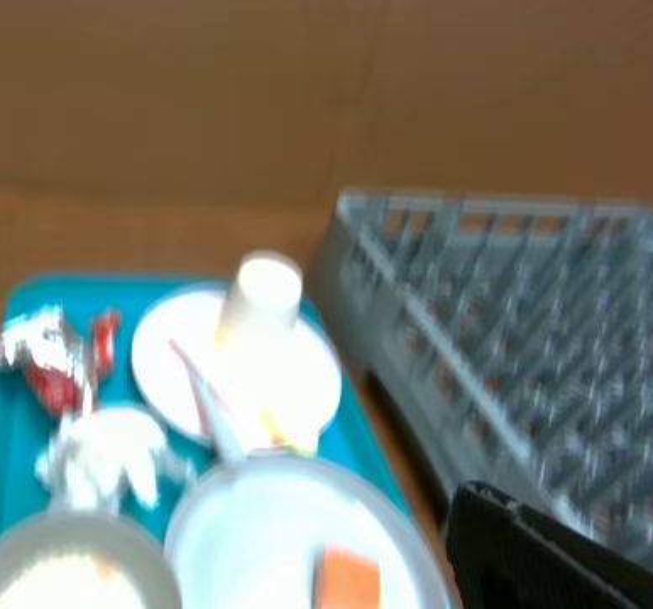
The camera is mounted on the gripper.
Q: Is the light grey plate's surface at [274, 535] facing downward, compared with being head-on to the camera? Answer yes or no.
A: no
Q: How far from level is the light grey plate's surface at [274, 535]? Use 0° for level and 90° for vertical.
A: 2 degrees
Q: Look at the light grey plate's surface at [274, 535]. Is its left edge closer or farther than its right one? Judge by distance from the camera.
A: closer
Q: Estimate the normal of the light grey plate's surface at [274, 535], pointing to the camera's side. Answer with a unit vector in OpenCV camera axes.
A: [0.32, -0.73, -0.61]
